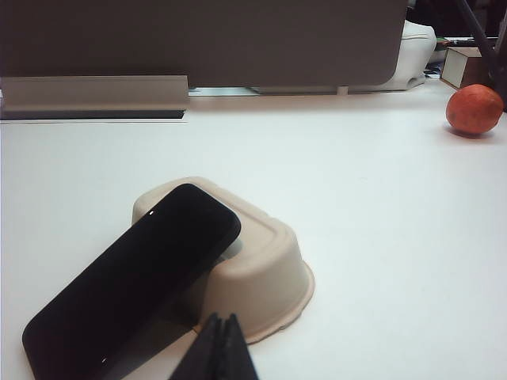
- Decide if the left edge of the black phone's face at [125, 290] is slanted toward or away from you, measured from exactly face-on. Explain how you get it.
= Normal (right, down, forward): [-0.27, -0.66, -0.70]
Result: Away from me
